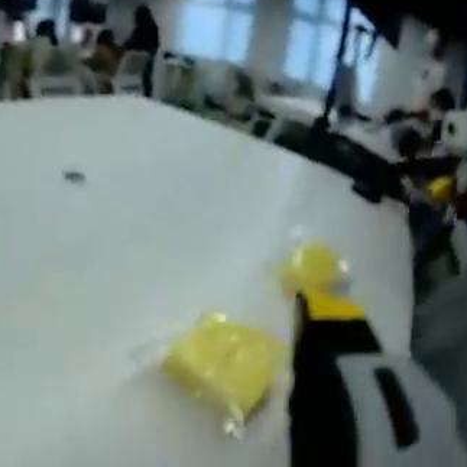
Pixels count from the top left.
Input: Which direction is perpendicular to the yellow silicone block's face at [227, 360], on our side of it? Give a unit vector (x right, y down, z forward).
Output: [0.33, -0.81, -0.49]
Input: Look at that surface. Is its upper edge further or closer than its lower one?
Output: further
